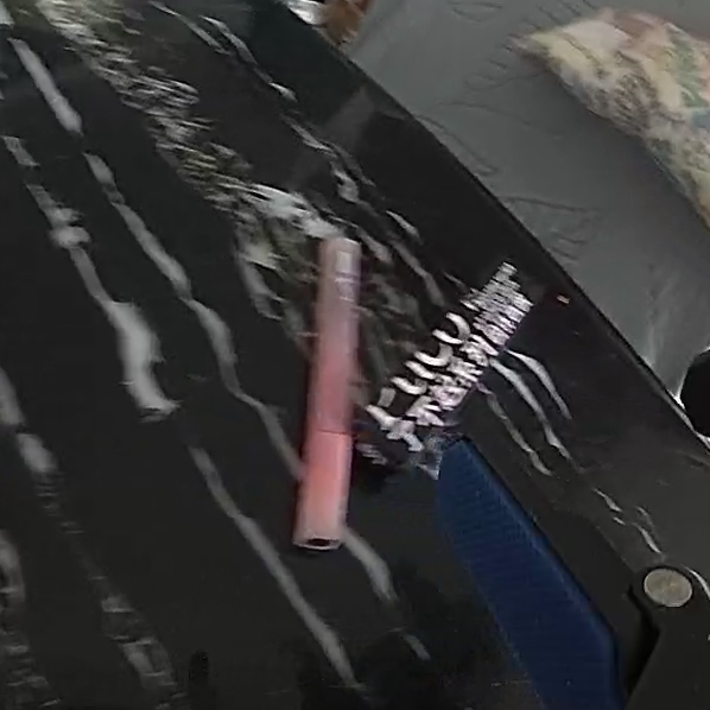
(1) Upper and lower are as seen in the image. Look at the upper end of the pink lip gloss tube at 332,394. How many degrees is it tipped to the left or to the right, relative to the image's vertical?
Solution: to the right by 4 deg
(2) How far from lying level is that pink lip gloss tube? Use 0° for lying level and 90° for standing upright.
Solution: 1 deg
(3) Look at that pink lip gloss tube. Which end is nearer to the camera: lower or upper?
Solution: the lower end
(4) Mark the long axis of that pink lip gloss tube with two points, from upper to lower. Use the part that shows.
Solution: 340,237 and 316,550
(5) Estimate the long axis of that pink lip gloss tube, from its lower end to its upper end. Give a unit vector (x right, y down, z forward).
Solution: (0.03, -0.85, 0.52)
